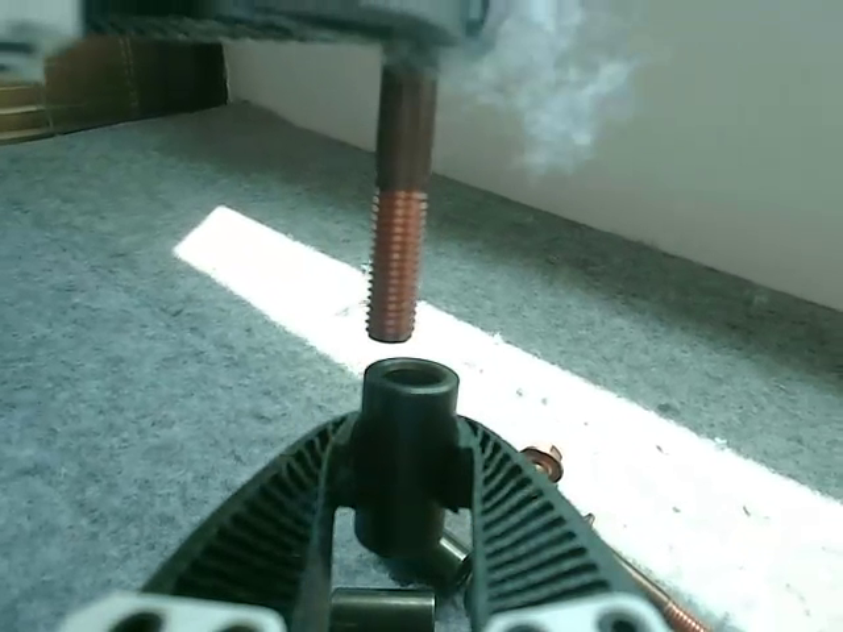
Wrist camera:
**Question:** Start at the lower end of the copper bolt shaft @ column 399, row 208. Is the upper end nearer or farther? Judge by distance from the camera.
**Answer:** Nearer.

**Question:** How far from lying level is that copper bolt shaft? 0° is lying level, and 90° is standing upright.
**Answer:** 74 degrees.

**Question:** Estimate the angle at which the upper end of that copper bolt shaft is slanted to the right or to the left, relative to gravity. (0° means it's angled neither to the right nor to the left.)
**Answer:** 3 degrees right.

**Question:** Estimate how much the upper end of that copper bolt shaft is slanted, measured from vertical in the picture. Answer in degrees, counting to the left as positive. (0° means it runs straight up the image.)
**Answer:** -4

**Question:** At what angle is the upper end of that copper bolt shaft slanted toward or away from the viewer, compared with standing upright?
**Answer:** 16 degrees away.

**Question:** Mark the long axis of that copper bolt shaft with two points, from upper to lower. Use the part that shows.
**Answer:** column 409, row 60 and column 389, row 342

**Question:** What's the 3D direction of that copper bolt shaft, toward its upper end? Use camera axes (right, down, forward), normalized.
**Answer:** x=0.08, y=-0.95, z=-0.31

